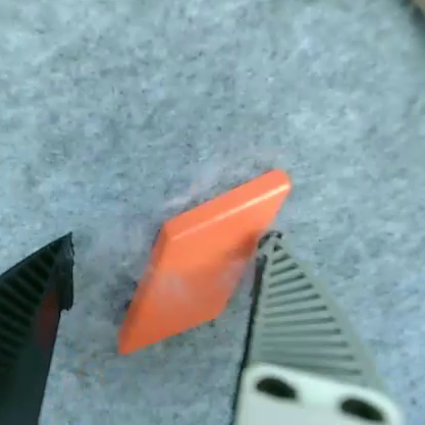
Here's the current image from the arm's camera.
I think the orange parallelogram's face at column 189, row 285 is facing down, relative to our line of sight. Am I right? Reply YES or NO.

YES

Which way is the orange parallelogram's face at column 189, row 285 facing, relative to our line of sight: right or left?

right

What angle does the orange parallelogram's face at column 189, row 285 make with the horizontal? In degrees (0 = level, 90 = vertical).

4°

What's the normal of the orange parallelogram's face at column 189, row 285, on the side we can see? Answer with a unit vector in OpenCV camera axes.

(0.26, 0.63, -0.73)

